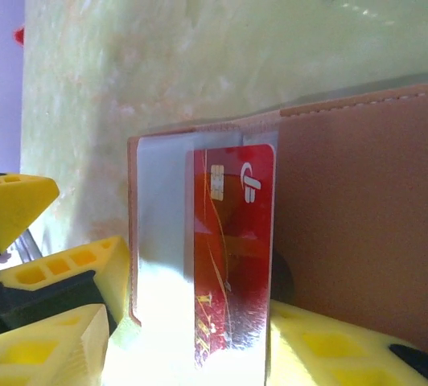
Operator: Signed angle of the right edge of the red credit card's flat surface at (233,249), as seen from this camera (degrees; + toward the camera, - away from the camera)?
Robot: 44
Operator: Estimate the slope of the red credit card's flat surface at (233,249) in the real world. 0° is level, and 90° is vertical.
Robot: 2°
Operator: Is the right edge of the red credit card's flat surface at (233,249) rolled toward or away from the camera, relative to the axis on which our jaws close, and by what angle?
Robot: 54° toward the camera
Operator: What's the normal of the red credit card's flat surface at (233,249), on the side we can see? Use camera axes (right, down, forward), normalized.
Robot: x=-0.73, y=0.05, z=-0.68
